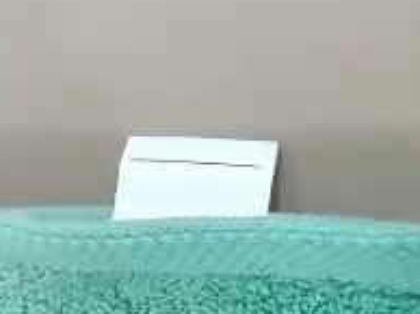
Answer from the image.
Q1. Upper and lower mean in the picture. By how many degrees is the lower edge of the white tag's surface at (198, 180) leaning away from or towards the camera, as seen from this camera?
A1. 13° towards the camera

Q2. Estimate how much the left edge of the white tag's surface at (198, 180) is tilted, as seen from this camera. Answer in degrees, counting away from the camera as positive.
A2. 19

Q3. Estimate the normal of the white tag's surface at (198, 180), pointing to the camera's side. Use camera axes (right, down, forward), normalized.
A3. (-0.30, -0.24, -0.92)

